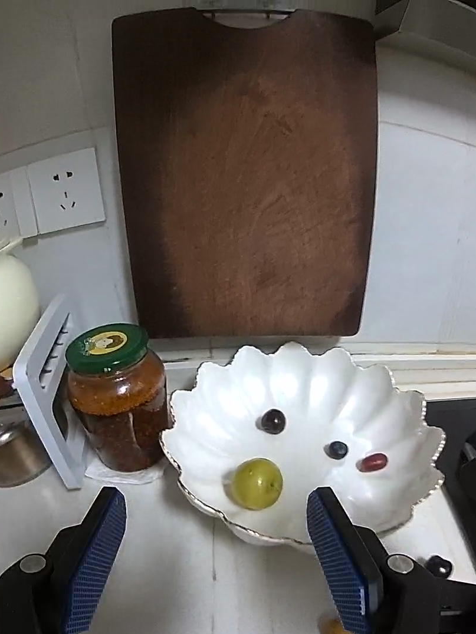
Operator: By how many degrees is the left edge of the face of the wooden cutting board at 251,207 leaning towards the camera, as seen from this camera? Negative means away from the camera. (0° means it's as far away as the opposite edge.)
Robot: 5
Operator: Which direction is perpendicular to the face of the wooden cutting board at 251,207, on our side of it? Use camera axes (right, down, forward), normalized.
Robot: x=0.04, y=0.42, z=-0.91
